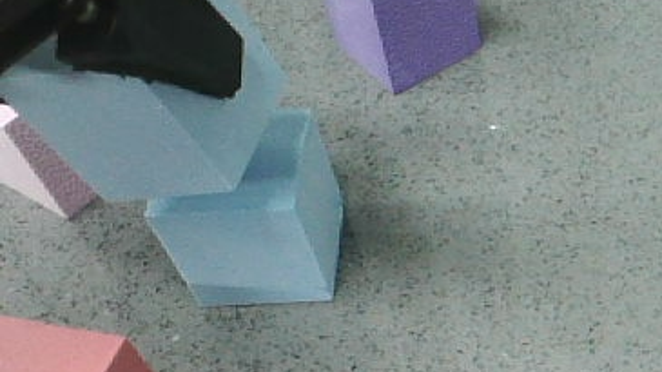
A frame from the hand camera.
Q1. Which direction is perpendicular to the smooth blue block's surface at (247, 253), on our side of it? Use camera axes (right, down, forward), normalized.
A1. [-0.08, 0.72, -0.69]

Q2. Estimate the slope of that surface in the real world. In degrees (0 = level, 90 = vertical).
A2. 89 deg

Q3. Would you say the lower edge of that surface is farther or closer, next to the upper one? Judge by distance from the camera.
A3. farther

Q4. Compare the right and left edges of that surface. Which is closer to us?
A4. the right edge

